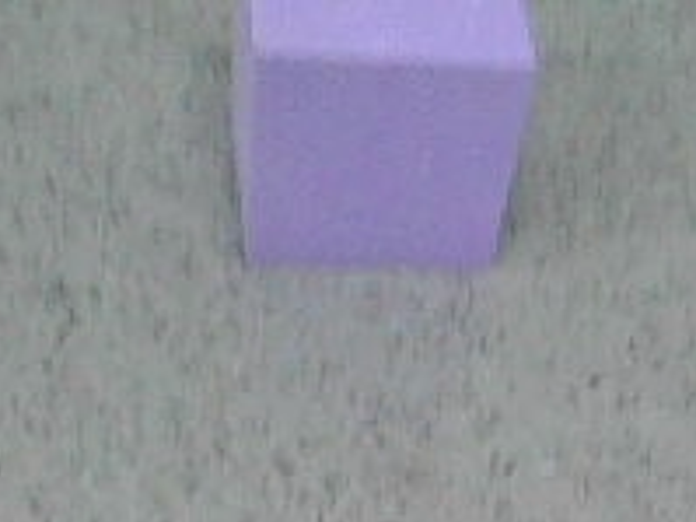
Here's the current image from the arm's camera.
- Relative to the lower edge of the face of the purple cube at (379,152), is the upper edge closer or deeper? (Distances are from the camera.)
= Closer
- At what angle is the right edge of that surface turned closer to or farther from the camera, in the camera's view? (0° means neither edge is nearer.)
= Farther from the camera by 8 deg
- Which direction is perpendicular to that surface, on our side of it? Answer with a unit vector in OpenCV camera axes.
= (0.09, 0.69, -0.72)
